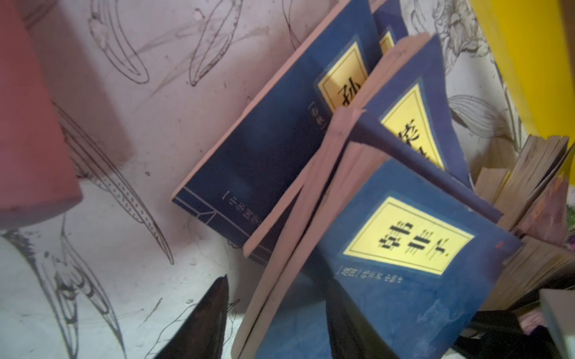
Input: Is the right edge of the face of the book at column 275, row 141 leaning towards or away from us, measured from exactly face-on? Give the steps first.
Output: Normal (right, down, forward): x=0.41, y=0.26, z=-0.88
Result: away
